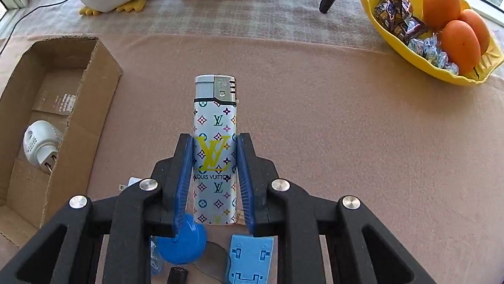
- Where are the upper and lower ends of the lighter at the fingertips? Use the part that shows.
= (214, 74) and (215, 224)
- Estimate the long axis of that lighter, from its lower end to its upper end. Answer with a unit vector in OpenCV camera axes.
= [-0.02, -1.00, -0.06]
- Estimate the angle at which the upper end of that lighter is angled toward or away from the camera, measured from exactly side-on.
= 6 degrees toward the camera.
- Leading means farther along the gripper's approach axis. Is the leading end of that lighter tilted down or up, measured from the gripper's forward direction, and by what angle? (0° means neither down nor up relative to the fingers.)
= 63 degrees up.
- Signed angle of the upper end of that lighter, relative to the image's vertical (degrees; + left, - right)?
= 1
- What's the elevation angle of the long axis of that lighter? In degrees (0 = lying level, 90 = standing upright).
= 21 degrees.
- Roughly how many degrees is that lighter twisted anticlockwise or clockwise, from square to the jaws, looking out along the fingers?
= 1 degree anticlockwise.
